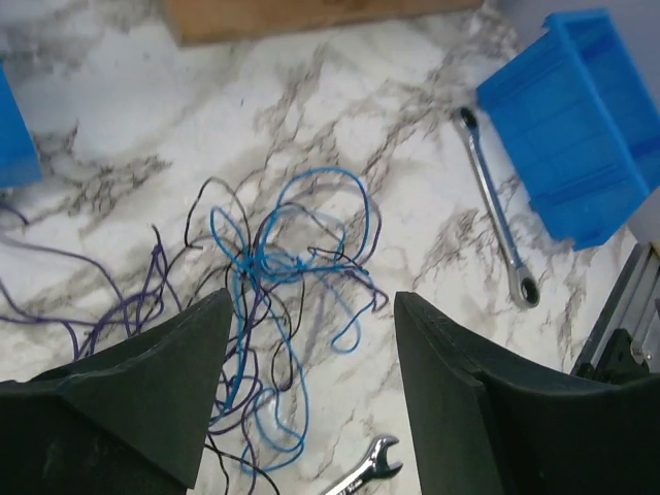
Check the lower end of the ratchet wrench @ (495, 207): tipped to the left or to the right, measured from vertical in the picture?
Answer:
Right
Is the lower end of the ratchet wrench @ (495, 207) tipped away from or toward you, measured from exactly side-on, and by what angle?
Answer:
8° toward
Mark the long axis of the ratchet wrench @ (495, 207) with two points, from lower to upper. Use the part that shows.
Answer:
(529, 308) and (460, 108)
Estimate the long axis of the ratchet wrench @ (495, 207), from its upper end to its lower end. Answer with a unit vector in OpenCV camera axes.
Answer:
(0.27, 0.95, -0.15)
